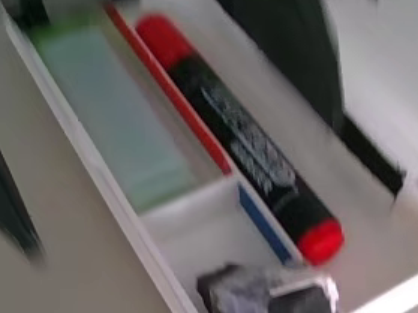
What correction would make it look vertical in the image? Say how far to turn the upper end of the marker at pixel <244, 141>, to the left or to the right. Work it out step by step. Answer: Ends: upper <147, 14>; lower <332, 257>
Result: Turn it 37 degrees right.
